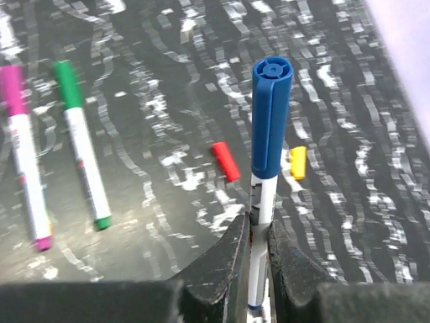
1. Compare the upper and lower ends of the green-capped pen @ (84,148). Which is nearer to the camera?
lower
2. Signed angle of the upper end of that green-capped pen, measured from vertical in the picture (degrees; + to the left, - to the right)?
15
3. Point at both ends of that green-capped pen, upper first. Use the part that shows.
(60,61) and (106,228)
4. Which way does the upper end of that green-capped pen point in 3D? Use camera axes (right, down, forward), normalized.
(-0.29, -0.93, 0.21)
